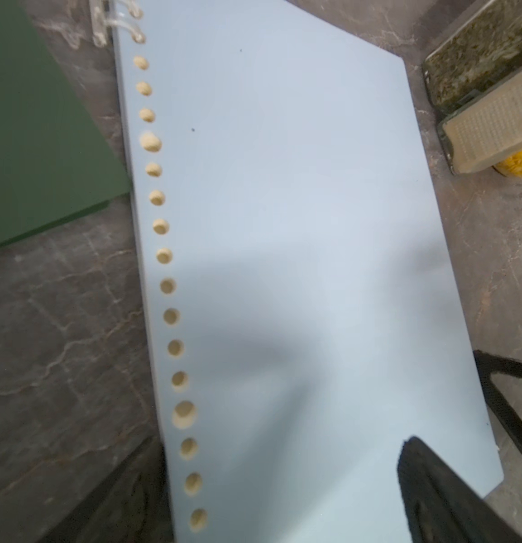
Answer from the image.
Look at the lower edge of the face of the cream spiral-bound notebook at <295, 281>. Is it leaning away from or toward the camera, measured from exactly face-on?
toward

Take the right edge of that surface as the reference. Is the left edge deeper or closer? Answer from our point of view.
closer

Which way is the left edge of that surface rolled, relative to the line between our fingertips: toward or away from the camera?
toward

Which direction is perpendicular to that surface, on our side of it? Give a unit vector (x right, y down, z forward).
[0.46, -0.21, -0.86]

